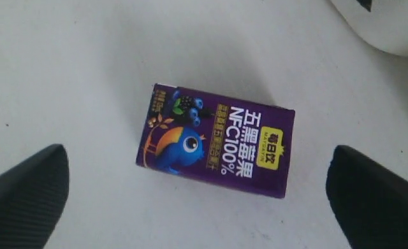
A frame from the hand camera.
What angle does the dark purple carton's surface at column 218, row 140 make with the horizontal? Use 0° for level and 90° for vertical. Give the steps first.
Normal (right, down, forward): [0.02, -0.09, -1.00]
Up: [-0.02, -0.08, -1.00]
Result: 2 degrees

